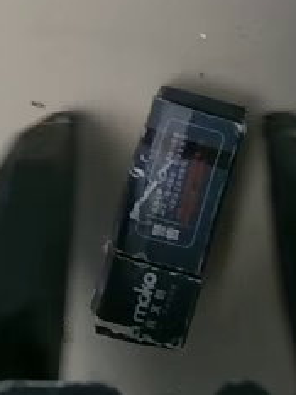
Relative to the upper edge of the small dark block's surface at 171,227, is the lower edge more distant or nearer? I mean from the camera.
more distant
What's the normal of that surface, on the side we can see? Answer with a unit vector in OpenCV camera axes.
[0.06, 0.13, -0.99]
